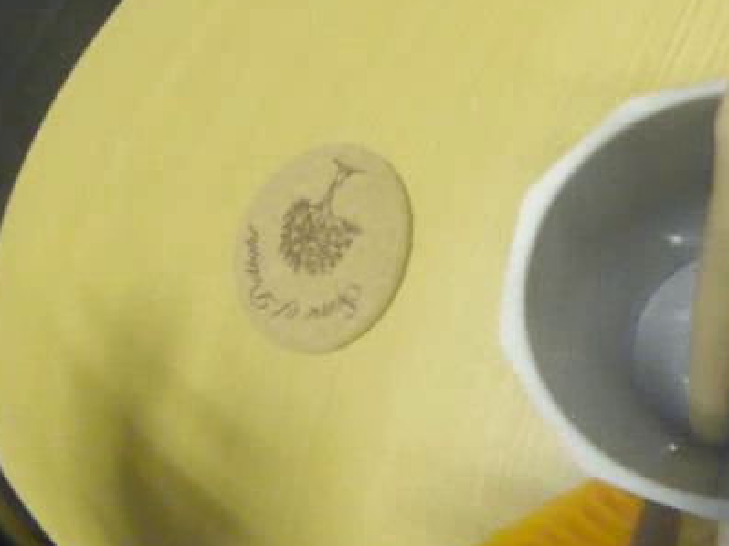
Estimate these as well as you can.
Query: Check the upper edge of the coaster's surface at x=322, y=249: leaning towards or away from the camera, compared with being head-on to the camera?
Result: Away from the camera.
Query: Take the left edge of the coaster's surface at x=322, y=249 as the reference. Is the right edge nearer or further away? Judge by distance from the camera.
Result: Nearer.
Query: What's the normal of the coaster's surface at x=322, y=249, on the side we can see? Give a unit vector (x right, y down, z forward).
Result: [-0.54, -0.28, -0.79]
